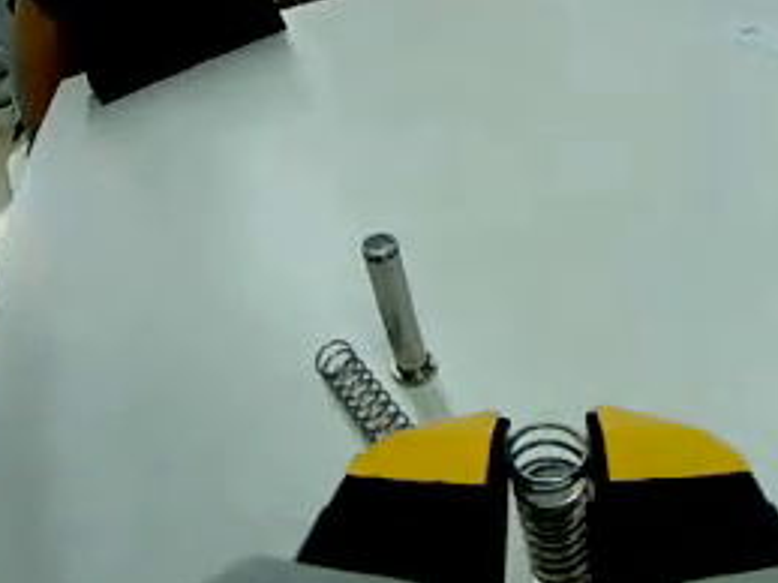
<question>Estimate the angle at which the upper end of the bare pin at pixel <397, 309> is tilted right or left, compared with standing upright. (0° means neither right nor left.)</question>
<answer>left by 1°</answer>
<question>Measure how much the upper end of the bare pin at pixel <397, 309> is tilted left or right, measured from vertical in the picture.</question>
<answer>left by 17°</answer>
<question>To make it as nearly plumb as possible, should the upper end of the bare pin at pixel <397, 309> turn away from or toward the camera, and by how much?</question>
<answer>turn it away from the camera by 1°</answer>
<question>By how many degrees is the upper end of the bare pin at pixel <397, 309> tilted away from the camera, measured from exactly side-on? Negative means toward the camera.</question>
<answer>-42</answer>
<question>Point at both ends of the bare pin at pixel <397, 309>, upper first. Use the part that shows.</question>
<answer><375, 233> and <420, 383></answer>
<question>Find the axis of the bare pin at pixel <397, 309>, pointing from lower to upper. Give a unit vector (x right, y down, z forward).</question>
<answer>(-0.21, -0.75, -0.63)</answer>
